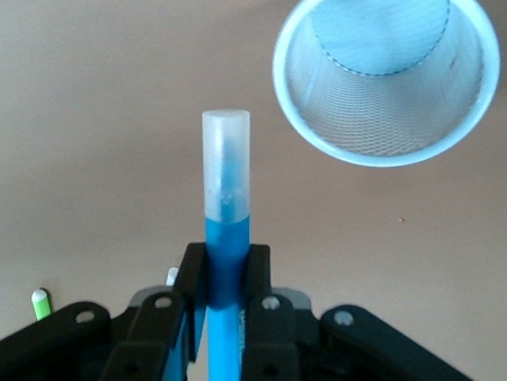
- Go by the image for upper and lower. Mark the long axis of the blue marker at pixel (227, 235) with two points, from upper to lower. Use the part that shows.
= (226, 110) and (227, 380)
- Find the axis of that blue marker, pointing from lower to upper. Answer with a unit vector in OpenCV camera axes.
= [0.01, -0.94, -0.35]
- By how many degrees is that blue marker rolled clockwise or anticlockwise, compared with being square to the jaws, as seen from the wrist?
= clockwise by 1°
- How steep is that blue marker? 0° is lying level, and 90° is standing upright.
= 19°
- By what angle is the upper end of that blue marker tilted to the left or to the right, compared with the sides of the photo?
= 0°
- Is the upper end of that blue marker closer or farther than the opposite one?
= closer
